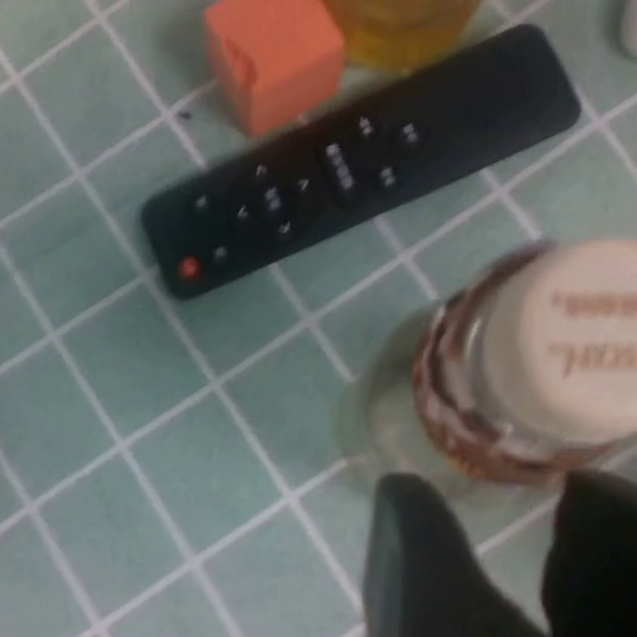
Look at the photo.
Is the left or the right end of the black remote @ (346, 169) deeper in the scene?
the right end
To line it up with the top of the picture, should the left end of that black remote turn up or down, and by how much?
turn it 25° up
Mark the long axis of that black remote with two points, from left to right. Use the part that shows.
(155, 258) and (565, 68)
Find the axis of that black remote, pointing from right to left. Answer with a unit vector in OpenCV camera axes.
(-0.90, 0.41, -0.16)
